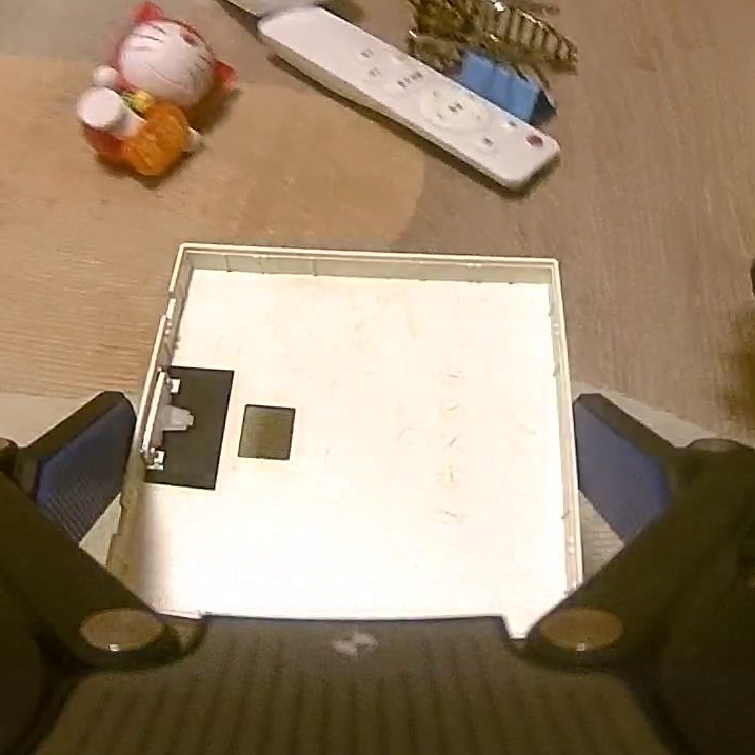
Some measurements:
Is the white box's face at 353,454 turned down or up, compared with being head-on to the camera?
Up.
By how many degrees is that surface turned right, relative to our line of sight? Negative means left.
-3
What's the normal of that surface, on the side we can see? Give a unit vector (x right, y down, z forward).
[-0.02, -0.45, -0.89]
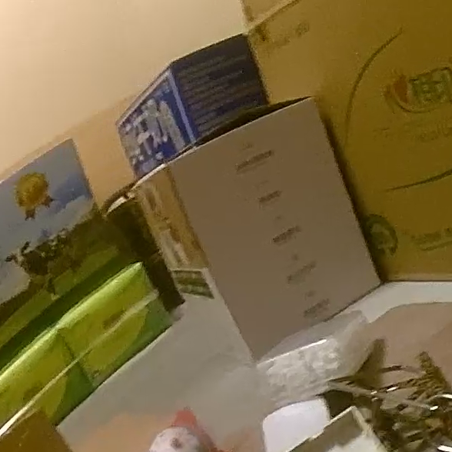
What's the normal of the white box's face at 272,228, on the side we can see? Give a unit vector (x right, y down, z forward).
[0.32, -0.04, -0.95]
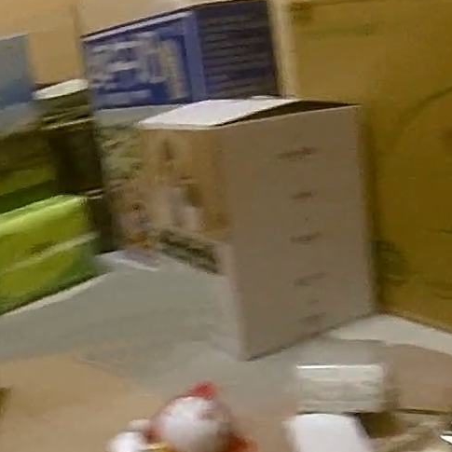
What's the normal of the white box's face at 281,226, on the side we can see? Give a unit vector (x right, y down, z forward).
[0.51, 0.14, -0.85]
